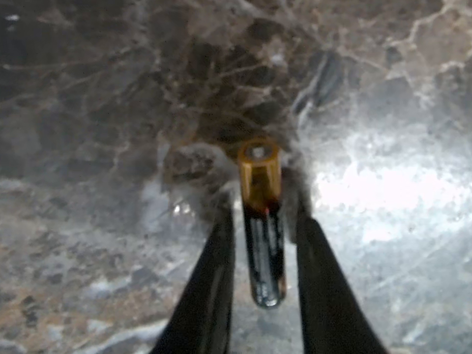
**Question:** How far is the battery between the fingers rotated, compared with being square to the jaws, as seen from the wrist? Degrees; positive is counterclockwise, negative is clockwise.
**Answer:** 4

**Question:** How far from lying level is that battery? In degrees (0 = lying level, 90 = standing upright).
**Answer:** 2 deg

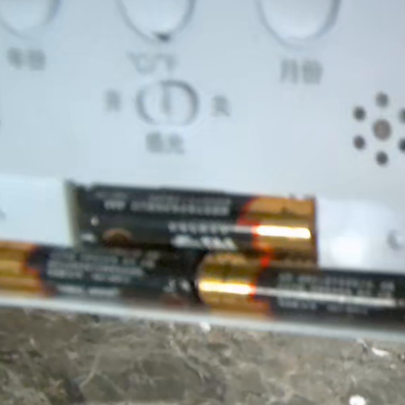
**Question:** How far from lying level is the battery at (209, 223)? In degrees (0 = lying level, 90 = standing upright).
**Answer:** 1 deg

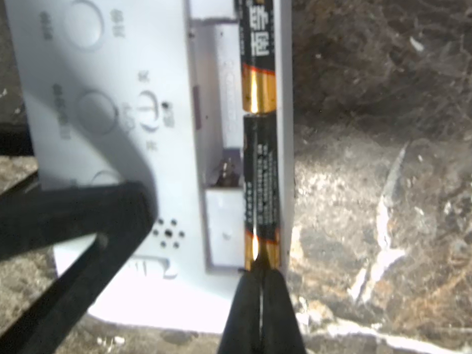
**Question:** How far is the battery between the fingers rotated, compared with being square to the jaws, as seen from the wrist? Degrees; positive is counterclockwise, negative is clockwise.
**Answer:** 2

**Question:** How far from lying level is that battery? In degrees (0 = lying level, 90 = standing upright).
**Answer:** 8 deg

